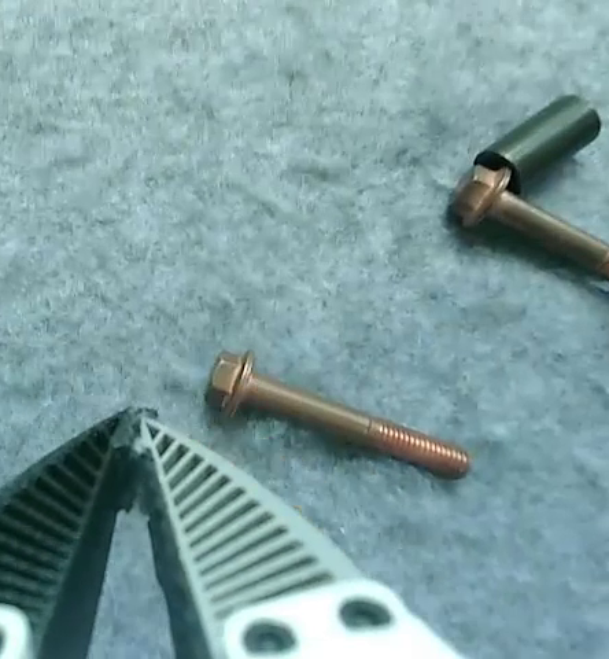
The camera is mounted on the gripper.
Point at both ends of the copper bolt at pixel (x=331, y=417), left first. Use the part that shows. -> (x=212, y=372) and (x=467, y=468)
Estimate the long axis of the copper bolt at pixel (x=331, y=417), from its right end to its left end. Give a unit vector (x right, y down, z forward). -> x=-0.92, y=-0.35, z=-0.17
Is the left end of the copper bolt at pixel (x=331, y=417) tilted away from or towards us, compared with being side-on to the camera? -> Towards
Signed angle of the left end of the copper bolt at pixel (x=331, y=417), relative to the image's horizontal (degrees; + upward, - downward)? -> 21
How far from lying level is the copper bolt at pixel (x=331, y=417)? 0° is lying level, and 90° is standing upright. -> 5 degrees
